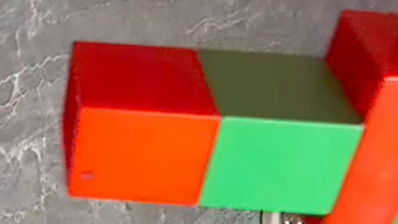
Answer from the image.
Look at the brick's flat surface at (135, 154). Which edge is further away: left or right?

right

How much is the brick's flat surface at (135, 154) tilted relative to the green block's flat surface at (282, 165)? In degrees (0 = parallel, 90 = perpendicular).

1 degree

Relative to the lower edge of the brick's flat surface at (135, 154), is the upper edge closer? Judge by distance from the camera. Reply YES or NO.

YES

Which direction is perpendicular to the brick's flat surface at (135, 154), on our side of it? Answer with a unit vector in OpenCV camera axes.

[0.23, 0.55, -0.81]

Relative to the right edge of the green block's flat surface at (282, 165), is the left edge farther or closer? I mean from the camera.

closer

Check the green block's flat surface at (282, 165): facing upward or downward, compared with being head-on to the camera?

down

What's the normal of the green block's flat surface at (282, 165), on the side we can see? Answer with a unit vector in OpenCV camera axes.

[0.22, 0.56, -0.80]

